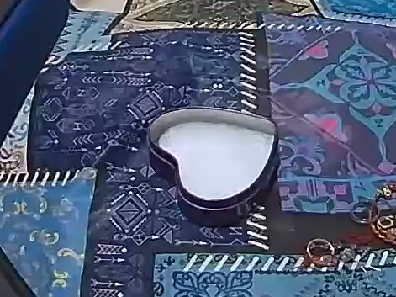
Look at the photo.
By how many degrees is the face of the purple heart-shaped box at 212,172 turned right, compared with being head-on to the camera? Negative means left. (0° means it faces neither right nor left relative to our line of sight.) -6
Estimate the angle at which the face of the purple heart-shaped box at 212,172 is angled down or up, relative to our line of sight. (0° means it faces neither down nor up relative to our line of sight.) up by 40°
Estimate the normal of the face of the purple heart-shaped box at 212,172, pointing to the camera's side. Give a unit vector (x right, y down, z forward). [-0.10, -0.67, -0.73]
